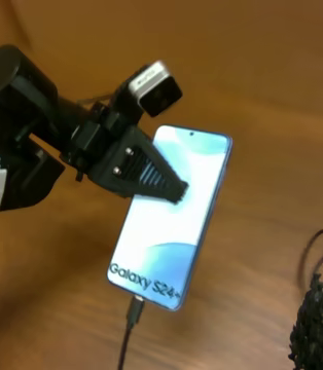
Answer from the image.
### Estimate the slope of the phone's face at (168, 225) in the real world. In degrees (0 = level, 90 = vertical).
23 degrees.

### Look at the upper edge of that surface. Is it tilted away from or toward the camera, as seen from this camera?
Away.

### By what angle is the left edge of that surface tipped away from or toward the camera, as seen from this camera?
23 degrees away.

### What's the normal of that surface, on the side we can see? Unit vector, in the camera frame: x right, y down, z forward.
x=-0.40, y=-0.26, z=-0.88

